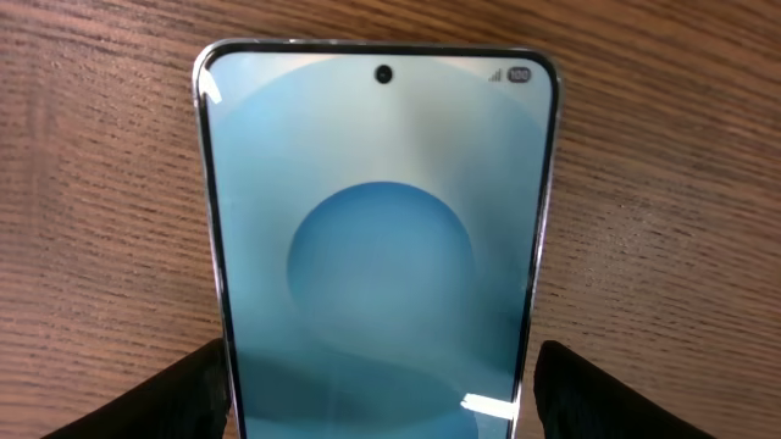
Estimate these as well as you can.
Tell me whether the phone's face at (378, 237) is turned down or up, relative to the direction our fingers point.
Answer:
Up.
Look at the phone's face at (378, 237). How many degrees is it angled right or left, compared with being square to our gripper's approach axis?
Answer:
3° right.
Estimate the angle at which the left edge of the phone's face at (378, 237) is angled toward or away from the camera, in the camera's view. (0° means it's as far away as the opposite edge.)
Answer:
1° toward the camera.
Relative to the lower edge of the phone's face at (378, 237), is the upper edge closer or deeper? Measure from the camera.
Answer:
Closer.
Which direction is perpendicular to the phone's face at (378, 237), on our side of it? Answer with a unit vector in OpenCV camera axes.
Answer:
[0.04, 0.27, -0.96]
